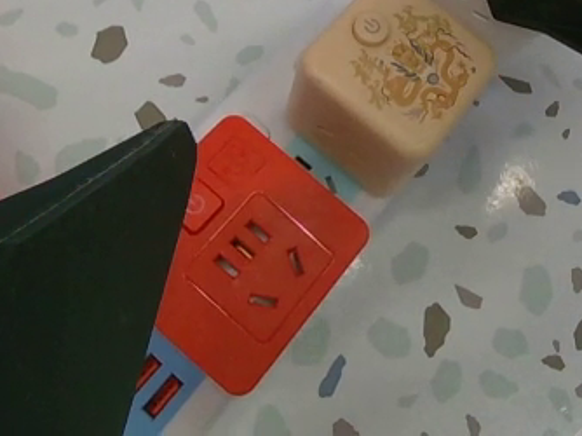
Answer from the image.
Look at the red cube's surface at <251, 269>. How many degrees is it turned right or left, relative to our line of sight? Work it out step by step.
Normal (right, down, forward): x=0.09, y=-0.21, z=-0.97
Result: 2° right
